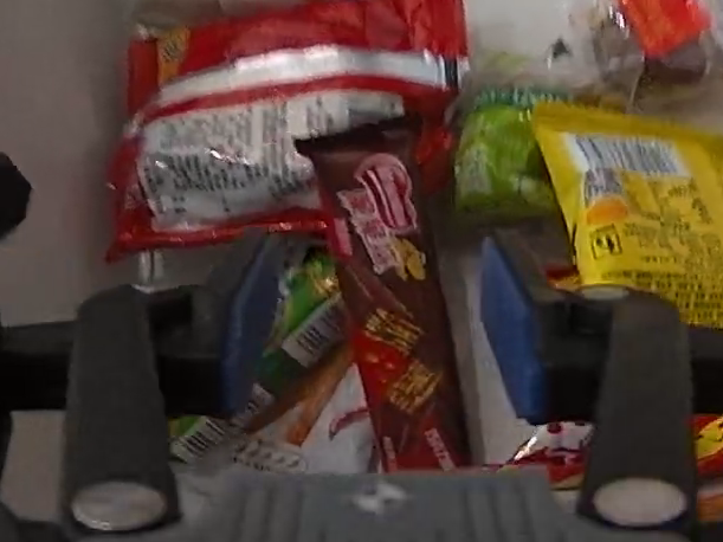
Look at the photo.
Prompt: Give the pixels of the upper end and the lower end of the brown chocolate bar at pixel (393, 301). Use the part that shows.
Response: (361, 127) and (426, 474)

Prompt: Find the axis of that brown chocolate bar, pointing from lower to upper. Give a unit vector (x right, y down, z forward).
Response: (-0.18, -0.98, -0.12)

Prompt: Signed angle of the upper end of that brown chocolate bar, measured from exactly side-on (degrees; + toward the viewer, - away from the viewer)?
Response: 9

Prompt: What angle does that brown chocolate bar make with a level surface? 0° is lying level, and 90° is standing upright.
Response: 24 degrees

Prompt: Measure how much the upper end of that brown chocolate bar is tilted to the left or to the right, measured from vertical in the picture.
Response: to the left by 11 degrees

